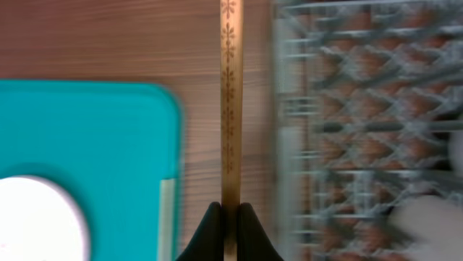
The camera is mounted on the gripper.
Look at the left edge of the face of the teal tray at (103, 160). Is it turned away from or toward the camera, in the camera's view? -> away from the camera
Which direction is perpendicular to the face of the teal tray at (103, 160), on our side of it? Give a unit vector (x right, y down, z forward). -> [-0.09, 0.00, -1.00]
